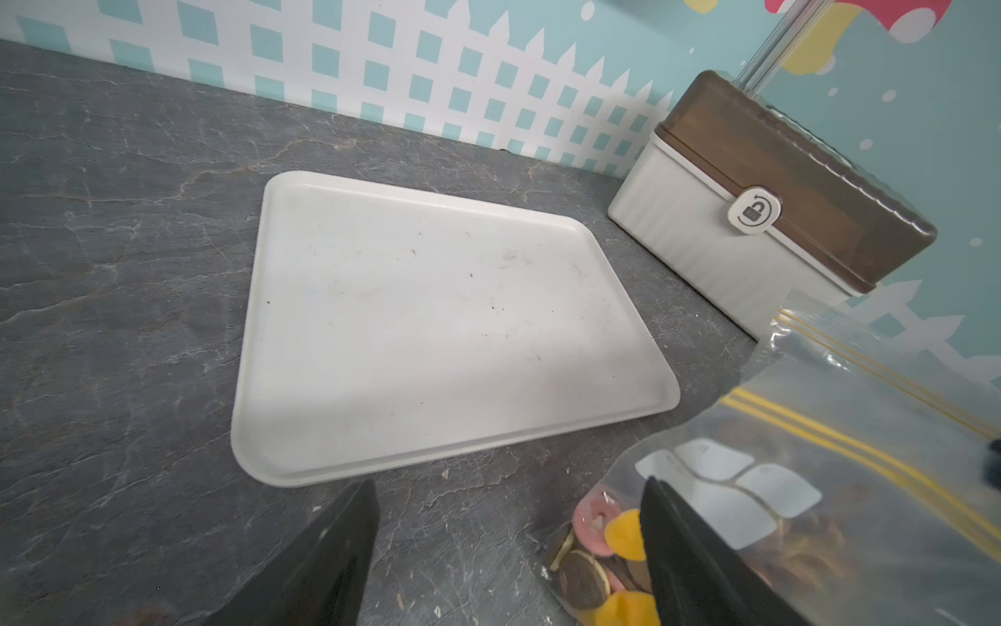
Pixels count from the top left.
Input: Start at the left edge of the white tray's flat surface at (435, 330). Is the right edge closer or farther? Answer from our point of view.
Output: Farther.
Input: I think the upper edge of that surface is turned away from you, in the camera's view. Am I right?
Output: Yes.
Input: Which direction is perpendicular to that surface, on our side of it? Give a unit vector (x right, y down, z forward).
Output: (0.38, -0.60, -0.70)
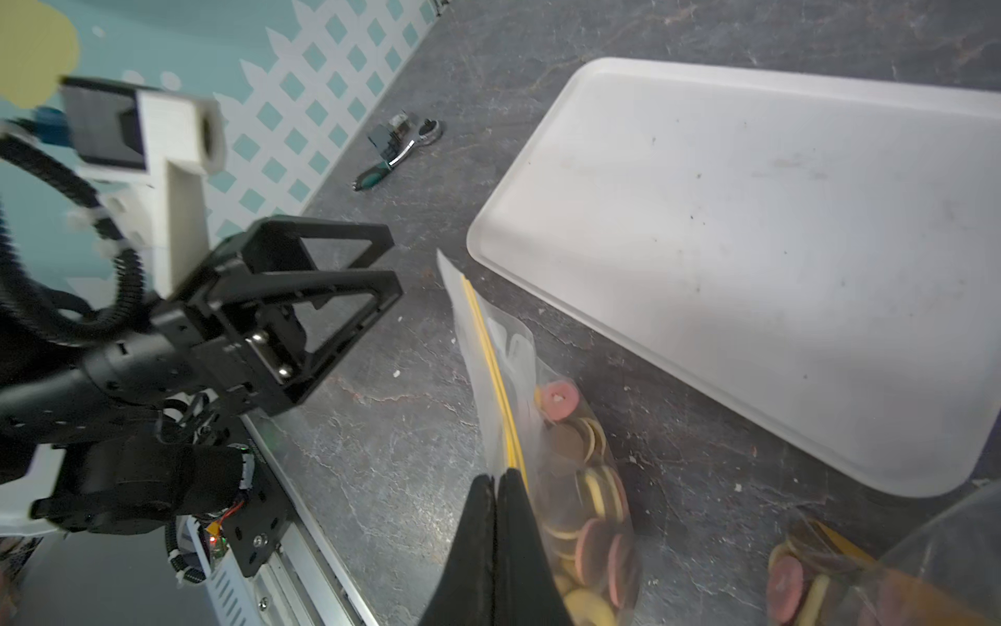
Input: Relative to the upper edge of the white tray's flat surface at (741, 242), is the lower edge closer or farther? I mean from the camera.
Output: Closer.
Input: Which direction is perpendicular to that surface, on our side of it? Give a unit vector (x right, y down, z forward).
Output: (-0.38, -0.37, -0.85)
